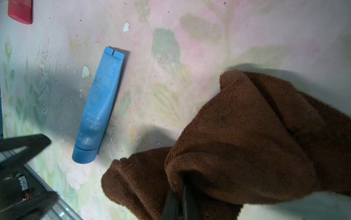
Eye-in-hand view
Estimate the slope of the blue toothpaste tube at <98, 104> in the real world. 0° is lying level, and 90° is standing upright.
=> 3 degrees
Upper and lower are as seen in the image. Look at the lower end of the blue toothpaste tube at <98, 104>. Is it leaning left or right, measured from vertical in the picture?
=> Left
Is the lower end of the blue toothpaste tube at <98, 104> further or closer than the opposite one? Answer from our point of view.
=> Further
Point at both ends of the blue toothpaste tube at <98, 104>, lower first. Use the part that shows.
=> <81, 163> and <114, 49>
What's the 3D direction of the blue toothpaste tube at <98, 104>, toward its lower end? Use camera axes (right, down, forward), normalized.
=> [-0.41, 0.89, 0.20]
